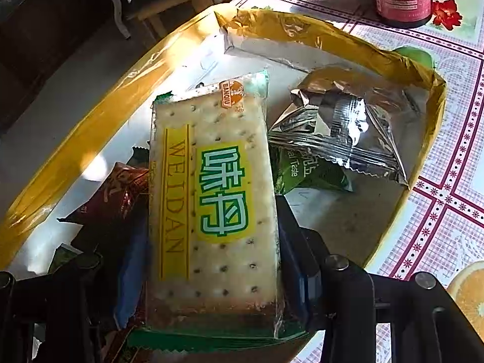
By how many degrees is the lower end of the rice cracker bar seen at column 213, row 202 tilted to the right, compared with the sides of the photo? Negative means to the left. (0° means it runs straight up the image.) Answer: 1
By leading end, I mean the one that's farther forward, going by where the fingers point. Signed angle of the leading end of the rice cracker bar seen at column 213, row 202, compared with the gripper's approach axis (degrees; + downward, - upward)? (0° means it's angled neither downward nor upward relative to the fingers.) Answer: -43
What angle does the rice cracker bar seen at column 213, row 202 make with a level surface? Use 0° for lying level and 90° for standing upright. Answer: 7°
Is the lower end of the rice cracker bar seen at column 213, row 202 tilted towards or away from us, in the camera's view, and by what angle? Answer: 21° towards us
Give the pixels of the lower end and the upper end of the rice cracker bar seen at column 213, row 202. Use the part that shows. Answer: column 215, row 331 and column 211, row 71
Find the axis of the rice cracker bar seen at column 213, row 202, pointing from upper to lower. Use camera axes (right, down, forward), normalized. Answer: x=0.06, y=0.93, z=-0.36
